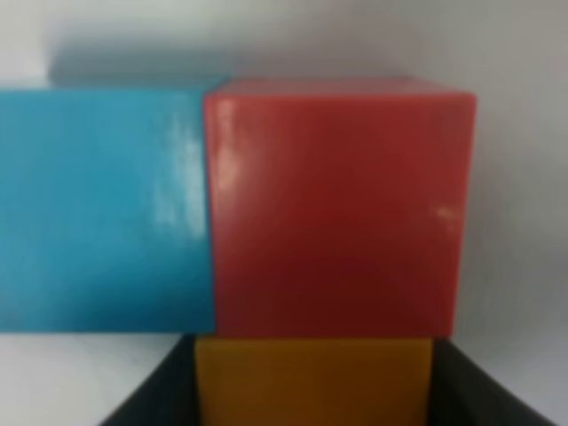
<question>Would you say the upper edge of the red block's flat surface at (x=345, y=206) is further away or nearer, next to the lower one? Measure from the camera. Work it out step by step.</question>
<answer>Normal (right, down, forward): (0.00, 0.31, -0.95)
Result: nearer</answer>
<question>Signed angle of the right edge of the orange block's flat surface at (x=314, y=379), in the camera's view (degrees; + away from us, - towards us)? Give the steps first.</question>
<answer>Normal (right, down, forward): (-0.01, 0.28, -0.96)
Result: 3</answer>
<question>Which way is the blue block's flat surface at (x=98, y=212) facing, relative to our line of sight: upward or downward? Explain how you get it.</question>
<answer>Normal (right, down, forward): (-0.02, 0.28, -0.96)
Result: down</answer>
